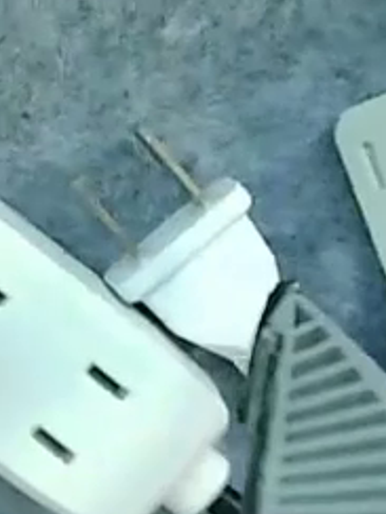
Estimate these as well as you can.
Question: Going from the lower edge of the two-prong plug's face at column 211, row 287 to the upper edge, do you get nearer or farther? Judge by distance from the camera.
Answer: Nearer.

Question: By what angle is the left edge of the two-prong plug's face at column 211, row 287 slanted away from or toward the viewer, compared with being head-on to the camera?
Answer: Toward by 19°.

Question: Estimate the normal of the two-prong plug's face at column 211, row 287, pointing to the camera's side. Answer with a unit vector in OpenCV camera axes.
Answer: (0.31, 0.17, -0.94)

